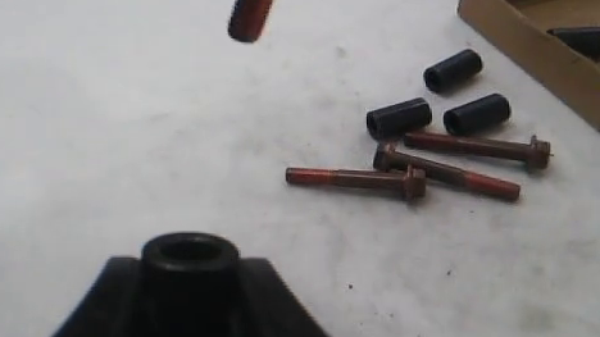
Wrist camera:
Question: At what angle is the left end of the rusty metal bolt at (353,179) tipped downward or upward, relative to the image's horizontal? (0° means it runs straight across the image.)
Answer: up by 5 deg

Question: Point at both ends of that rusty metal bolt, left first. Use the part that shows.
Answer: (286,173) and (425,185)

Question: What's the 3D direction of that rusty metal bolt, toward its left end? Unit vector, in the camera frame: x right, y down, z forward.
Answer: (-0.99, -0.08, 0.15)

